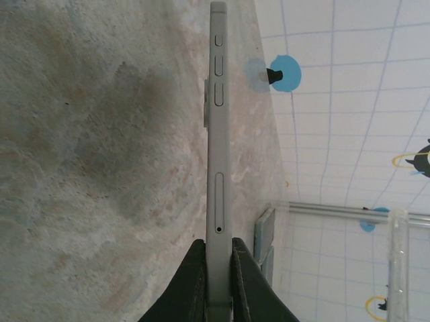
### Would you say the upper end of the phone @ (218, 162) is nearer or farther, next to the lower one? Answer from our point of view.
Farther

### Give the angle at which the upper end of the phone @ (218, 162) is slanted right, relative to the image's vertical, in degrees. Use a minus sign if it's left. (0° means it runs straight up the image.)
0

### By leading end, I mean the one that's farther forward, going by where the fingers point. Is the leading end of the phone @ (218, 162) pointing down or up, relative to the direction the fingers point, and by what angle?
Up by 42°

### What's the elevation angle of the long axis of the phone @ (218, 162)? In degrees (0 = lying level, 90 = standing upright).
10°

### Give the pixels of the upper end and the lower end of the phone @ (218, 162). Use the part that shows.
(218, 2) and (219, 321)

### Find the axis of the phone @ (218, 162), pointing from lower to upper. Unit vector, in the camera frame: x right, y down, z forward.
[0.00, -0.93, 0.36]

